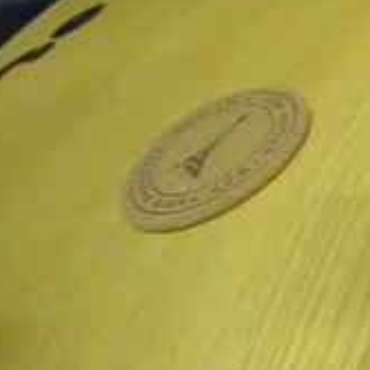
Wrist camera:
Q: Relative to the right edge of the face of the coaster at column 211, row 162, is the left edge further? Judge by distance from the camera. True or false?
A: True.
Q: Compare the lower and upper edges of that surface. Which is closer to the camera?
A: Lower.
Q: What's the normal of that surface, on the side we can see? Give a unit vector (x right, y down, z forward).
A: [-0.50, -0.70, -0.51]
